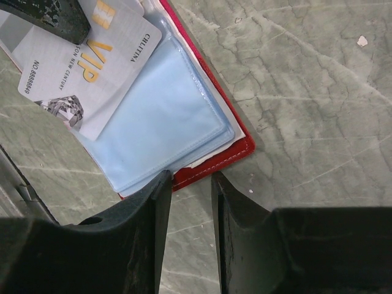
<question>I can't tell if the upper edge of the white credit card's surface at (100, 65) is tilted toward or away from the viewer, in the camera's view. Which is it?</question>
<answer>toward the viewer</answer>
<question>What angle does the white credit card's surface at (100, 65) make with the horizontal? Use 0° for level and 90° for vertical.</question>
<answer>3°</answer>
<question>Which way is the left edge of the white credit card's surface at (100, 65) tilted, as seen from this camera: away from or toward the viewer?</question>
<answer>away from the viewer</answer>
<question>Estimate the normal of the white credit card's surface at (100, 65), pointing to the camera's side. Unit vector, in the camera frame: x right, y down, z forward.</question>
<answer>x=-0.24, y=0.42, z=-0.88</answer>
